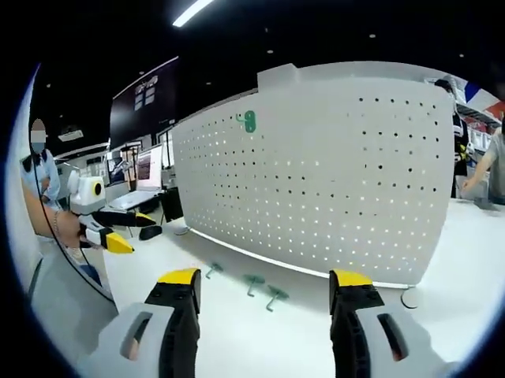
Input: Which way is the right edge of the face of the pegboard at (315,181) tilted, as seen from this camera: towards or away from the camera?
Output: towards the camera
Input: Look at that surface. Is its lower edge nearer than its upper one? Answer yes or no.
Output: no
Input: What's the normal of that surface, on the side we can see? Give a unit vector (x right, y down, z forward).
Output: [-0.60, 0.23, -0.77]
